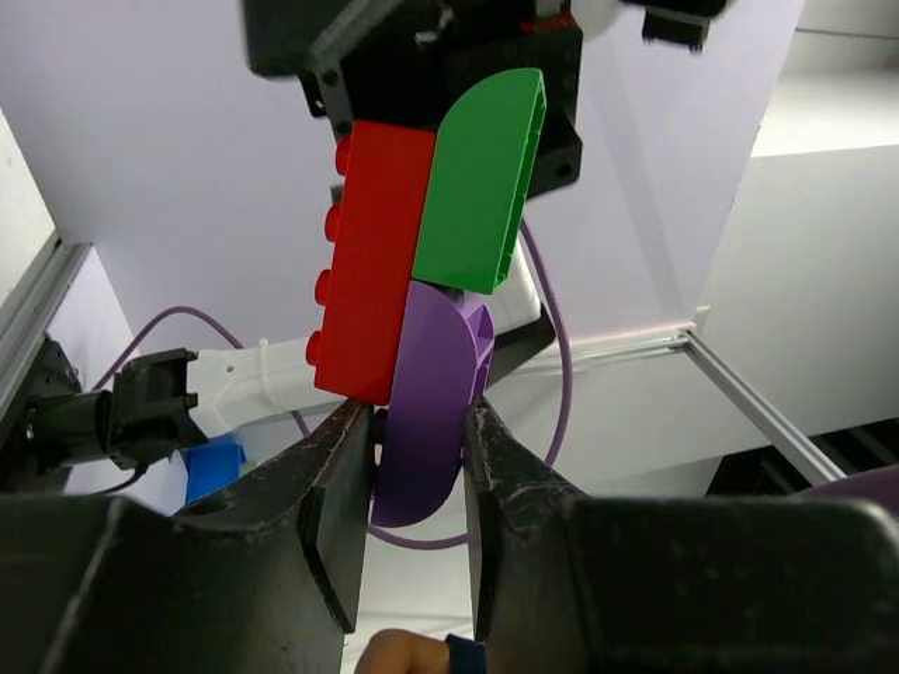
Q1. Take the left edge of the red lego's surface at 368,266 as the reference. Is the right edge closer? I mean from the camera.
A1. Yep.

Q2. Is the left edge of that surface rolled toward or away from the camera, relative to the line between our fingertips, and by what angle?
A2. Away from the camera by 7°.

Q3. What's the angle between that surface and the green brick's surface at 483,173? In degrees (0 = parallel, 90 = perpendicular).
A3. 3°.

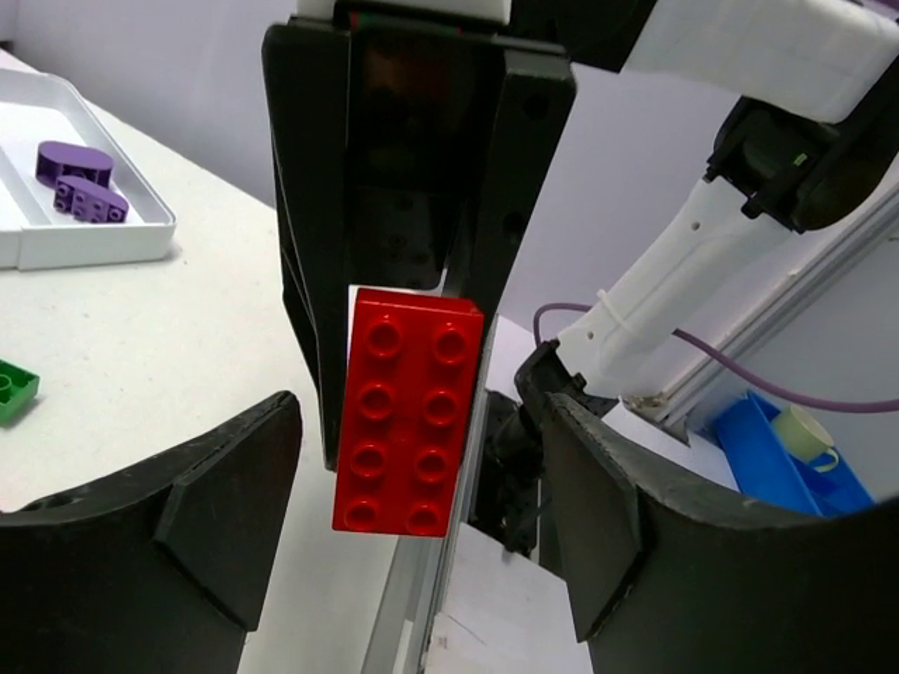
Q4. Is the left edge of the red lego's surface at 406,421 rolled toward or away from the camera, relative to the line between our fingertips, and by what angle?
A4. Toward the camera by 4°.

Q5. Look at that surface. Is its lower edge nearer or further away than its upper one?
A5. Further away.

